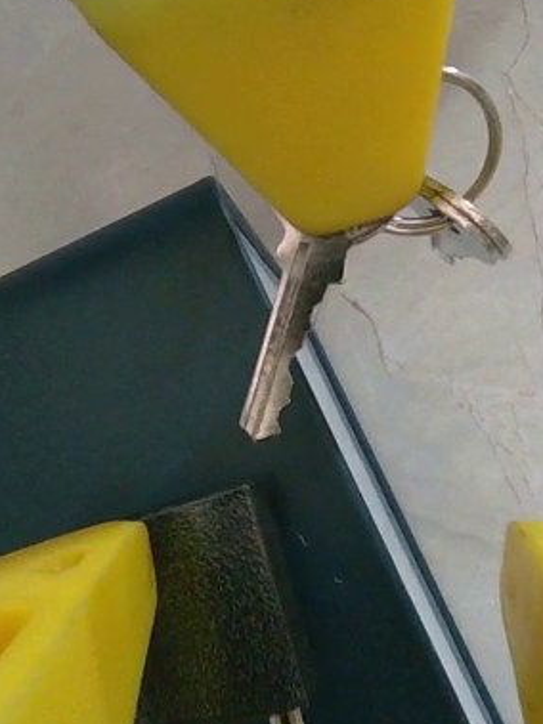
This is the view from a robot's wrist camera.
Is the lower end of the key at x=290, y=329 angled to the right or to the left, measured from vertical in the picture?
To the left.

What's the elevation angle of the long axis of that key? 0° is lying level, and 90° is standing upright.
2°.

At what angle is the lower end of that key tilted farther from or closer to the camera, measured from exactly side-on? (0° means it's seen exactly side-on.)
0°.

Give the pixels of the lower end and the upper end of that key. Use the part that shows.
x=250, y=438 and x=329, y=222

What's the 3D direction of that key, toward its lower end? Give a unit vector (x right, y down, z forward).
x=-0.34, y=0.94, z=0.05

